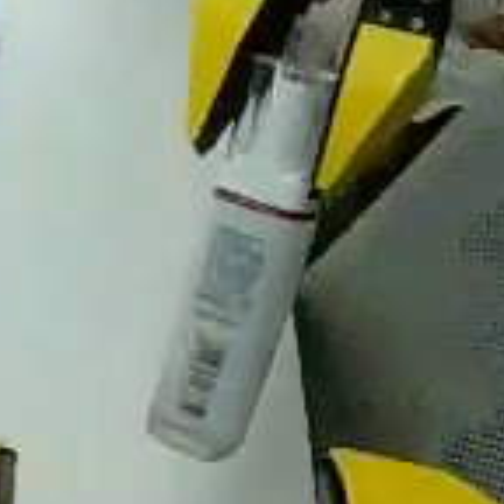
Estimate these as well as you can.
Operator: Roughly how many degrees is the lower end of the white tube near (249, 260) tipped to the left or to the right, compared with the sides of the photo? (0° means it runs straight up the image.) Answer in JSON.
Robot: {"direction": "left", "degrees": 16}
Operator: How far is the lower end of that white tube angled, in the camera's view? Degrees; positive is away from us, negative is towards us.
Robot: 16
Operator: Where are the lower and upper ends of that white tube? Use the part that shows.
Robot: (190, 454) and (303, 65)
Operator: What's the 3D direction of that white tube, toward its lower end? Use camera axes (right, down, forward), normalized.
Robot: (-0.26, 0.93, 0.25)
